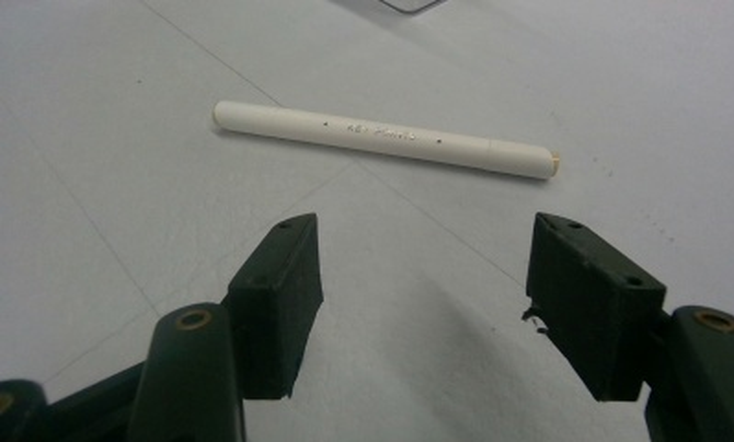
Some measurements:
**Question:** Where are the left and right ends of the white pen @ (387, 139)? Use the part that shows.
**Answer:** (212, 112) and (558, 166)

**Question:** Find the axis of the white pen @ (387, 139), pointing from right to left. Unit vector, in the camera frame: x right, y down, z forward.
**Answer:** x=-0.97, y=-0.17, z=0.16

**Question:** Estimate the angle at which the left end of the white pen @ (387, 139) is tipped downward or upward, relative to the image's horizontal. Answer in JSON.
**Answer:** {"direction": "up", "degrees": 9}

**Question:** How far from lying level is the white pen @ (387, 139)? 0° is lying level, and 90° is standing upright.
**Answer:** 0°.

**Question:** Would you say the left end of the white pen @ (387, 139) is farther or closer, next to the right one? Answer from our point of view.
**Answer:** Farther.

